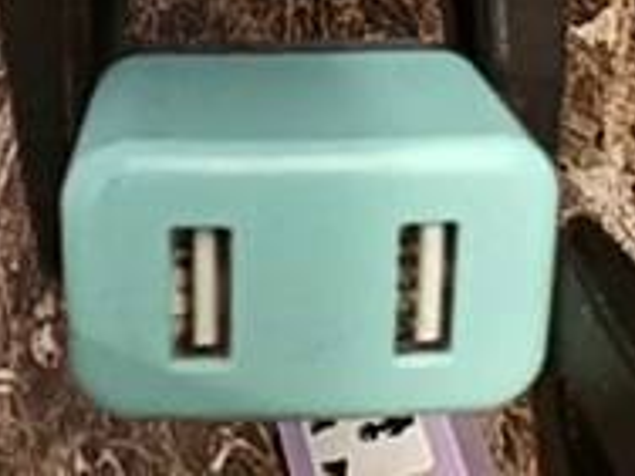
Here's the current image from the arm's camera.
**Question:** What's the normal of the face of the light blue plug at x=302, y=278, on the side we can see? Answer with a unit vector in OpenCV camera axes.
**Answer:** x=0.07, y=0.36, z=-0.93

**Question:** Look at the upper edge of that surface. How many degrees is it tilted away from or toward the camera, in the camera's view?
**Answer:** 23° toward the camera.

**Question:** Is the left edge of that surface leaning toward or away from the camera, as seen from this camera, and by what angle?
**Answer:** 4° toward the camera.

